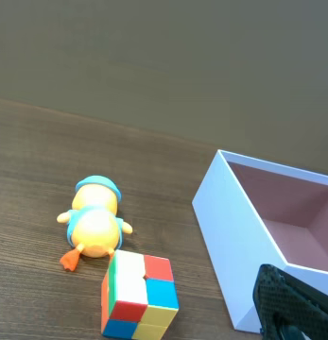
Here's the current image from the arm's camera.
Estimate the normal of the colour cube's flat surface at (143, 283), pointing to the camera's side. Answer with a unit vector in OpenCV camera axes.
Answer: x=0.33, y=-0.82, z=-0.47
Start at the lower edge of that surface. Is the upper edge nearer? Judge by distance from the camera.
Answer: No
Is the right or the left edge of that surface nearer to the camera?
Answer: Left
